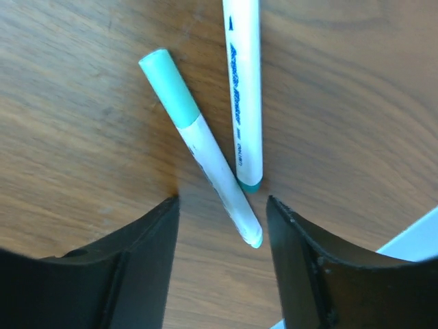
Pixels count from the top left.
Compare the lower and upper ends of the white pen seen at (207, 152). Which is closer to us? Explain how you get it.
Ends: lower (259, 246); upper (151, 52)
Axis, upper to lower (right, down, forward): (0.40, 0.74, 0.54)
Result: the upper end
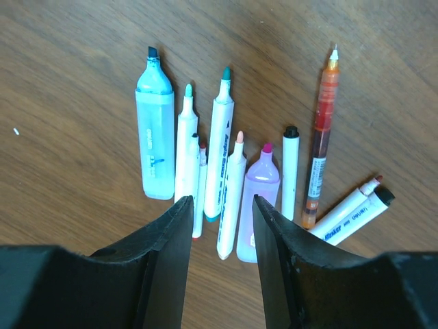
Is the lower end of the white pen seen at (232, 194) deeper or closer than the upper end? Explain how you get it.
Ends: lower (222, 259); upper (241, 131)
Axis, upper to lower (right, down, forward): (-0.10, 0.88, 0.46)
Result: deeper
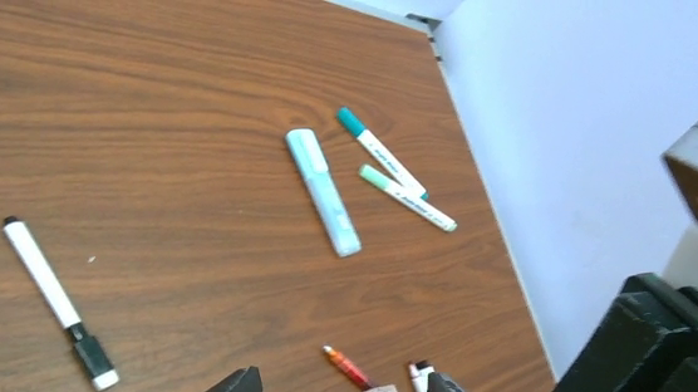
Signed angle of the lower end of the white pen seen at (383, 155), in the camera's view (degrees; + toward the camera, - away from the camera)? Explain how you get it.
Ends: lower (426, 199); upper (338, 110)
Axis, upper to lower (right, down, forward): (0.72, 0.68, 0.12)
Result: -7
